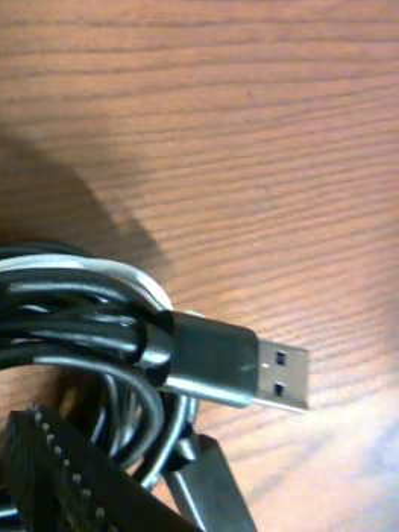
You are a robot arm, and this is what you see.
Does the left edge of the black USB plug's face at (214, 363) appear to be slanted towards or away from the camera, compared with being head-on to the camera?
towards the camera
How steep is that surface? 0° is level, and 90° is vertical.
31°
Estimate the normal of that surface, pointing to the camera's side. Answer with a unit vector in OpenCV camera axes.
[0.57, -0.17, -0.80]
